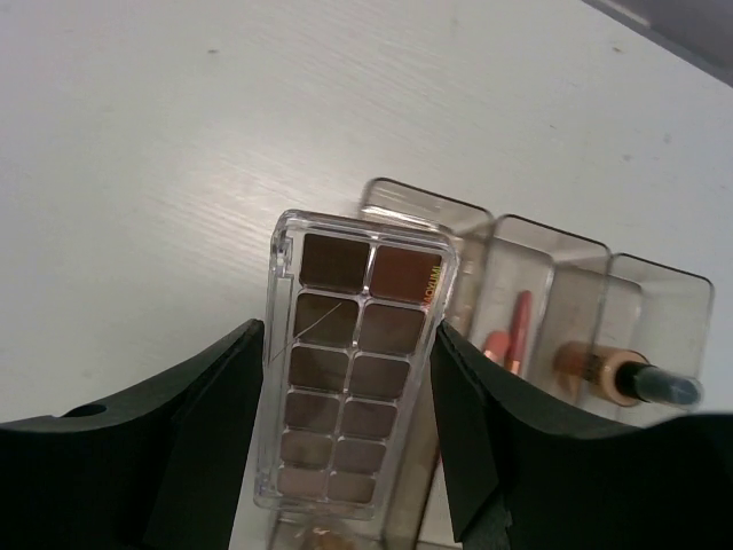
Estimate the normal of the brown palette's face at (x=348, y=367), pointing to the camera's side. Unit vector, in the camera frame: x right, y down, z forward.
x=0.03, y=0.42, z=-0.91

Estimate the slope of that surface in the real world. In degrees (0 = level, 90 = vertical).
29°

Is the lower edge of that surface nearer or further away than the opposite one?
further away

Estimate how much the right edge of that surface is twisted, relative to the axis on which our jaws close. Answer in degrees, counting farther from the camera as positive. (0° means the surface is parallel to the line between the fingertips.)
2

